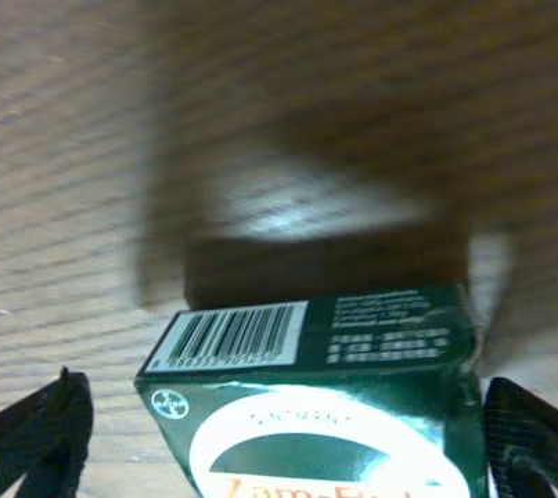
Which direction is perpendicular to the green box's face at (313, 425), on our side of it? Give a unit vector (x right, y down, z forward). x=-0.24, y=0.40, z=-0.88
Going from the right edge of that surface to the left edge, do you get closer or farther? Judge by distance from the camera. farther
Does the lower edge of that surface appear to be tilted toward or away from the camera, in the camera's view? away
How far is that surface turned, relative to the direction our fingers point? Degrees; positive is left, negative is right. 13
